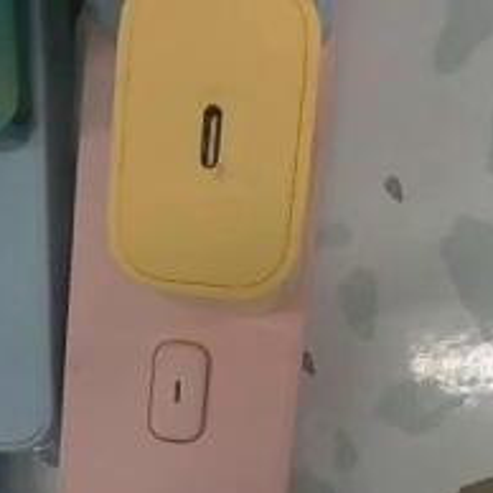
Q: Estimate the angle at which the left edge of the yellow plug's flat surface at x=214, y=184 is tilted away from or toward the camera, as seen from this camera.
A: away by 6 degrees
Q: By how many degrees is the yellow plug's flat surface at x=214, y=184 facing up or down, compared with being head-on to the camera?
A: up by 8 degrees
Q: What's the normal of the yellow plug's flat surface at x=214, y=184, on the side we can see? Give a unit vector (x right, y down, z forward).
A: [-0.08, -0.08, -0.99]
